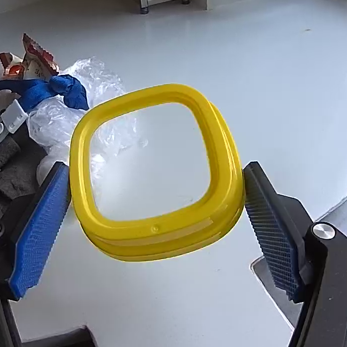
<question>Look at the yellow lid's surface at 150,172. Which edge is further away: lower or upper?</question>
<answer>Upper.</answer>
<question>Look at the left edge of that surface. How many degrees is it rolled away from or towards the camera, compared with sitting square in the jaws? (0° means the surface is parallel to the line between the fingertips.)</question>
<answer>Away by 5 deg.</answer>
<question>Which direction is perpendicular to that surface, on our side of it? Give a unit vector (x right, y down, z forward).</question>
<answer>x=-0.05, y=-0.62, z=-0.78</answer>
